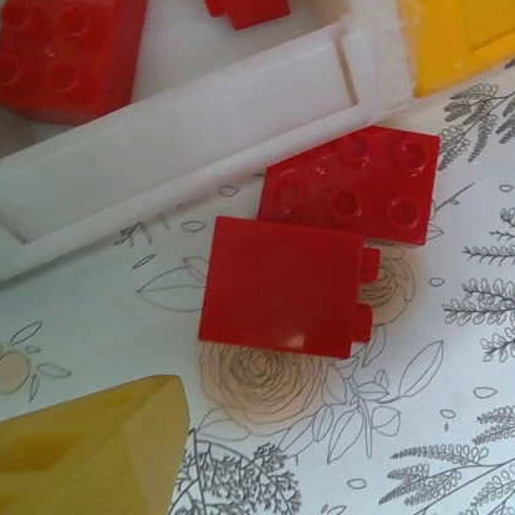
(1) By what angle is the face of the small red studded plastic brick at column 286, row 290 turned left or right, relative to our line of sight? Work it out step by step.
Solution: Normal (right, down, forward): x=-0.18, y=-0.02, z=-0.98
Result: 7 deg left
